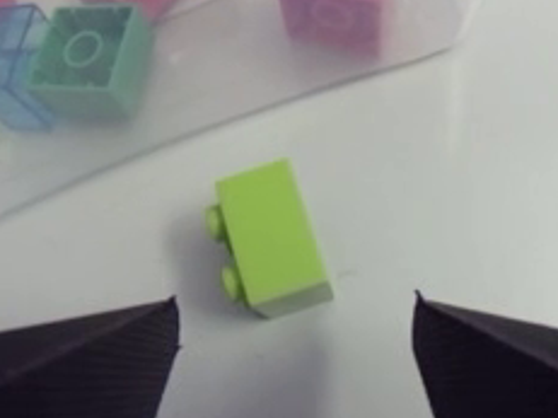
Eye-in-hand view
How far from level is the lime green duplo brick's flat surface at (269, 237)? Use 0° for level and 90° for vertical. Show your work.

Normal (right, down, forward): [-0.11, -0.28, -0.95]
Up: [-0.14, -0.28, -0.95]
Result: 2°

